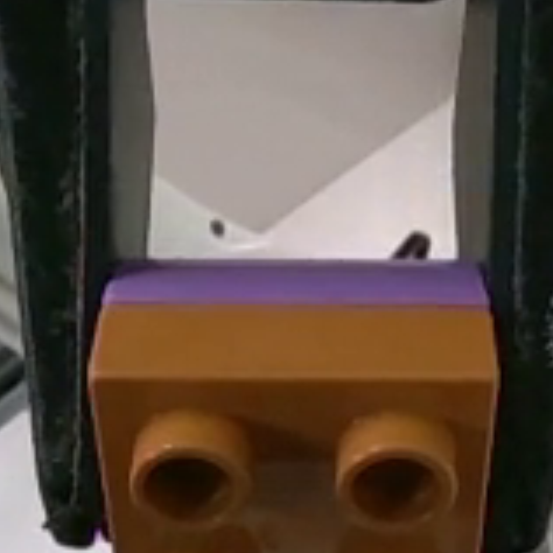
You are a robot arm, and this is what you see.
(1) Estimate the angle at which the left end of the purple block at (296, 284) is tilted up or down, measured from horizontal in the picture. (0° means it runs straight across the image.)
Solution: up by 1 degree
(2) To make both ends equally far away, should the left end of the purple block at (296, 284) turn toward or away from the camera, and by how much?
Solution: turn it toward the camera by 2 degrees
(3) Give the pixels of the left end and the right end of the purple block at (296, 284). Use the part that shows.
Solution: (106, 281) and (485, 286)
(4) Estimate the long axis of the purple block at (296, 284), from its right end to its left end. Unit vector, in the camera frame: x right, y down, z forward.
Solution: (-1.00, -0.01, 0.05)
